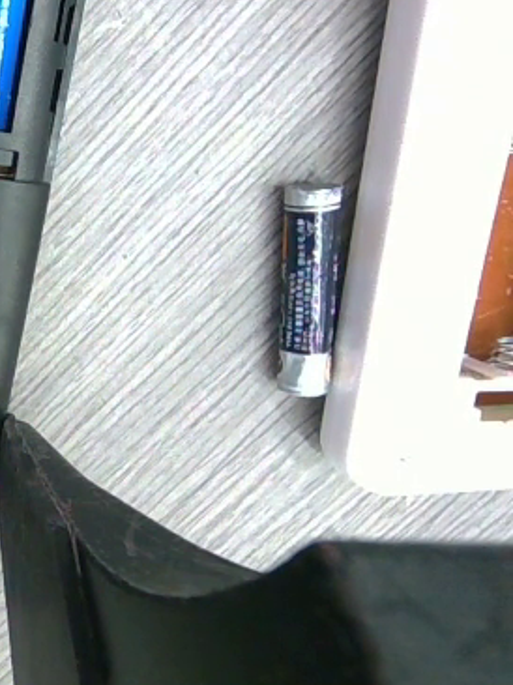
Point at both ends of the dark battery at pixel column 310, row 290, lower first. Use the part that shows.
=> column 304, row 394 and column 316, row 183
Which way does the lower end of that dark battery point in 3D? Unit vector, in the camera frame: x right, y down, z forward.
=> (-0.03, 0.94, 0.35)
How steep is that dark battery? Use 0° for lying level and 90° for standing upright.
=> 0°
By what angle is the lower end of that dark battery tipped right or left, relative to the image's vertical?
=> left by 3°
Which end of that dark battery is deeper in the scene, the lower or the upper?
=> lower
